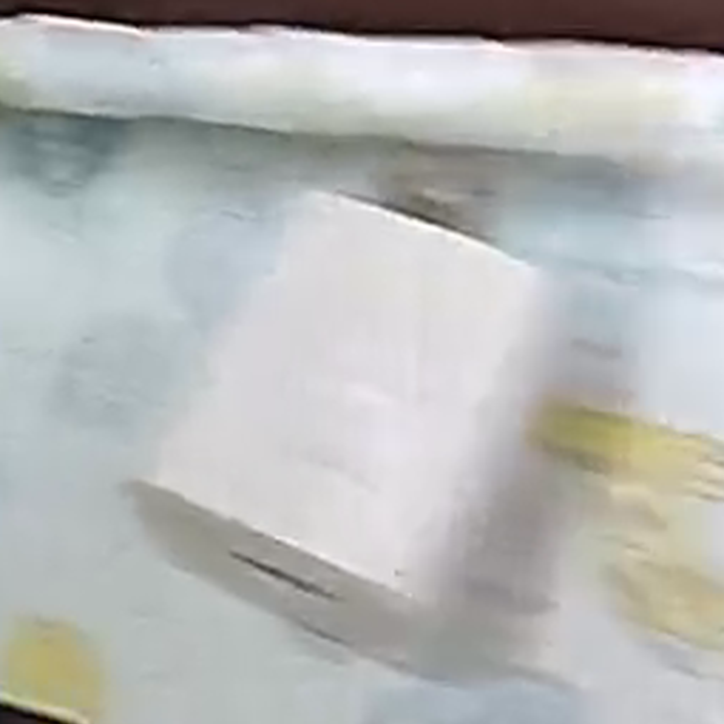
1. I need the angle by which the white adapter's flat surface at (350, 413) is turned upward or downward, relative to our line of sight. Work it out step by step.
Normal (right, down, forward): [-0.09, -0.48, -0.87]
Result: Up by 27 degrees
